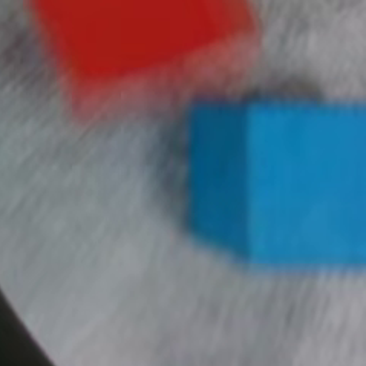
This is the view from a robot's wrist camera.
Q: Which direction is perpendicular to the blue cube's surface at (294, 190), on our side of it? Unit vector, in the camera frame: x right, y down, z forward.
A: x=0.29, y=0.02, z=-0.96
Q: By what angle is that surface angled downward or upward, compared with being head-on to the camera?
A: 1 degree downward.
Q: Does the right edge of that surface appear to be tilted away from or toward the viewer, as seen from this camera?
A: Away from the viewer.
